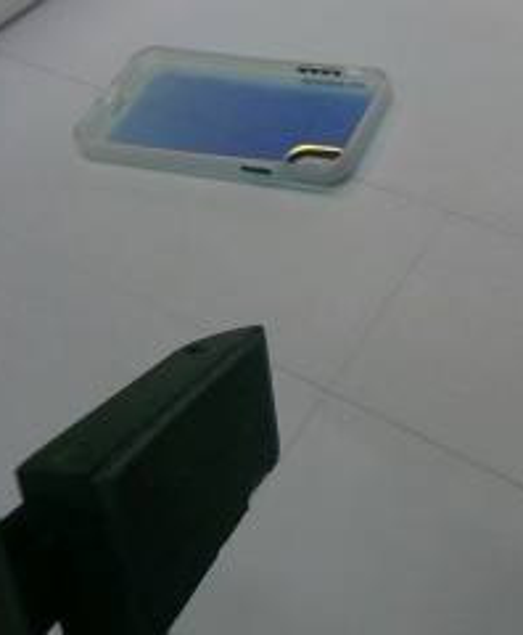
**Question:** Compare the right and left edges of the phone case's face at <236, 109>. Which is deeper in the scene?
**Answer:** the left edge

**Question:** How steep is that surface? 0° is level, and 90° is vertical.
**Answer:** 0 degrees

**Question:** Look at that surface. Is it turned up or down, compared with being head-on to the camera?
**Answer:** up

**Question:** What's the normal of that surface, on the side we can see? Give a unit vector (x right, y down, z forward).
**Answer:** [-0.38, -0.50, -0.78]

